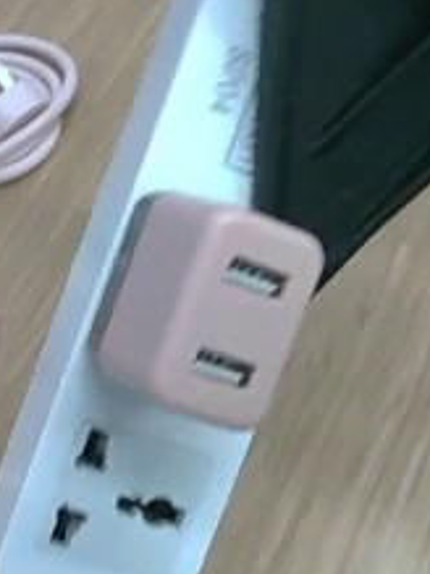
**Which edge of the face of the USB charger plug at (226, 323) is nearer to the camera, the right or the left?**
Left.

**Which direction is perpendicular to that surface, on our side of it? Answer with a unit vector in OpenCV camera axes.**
[0.25, 0.09, -0.96]

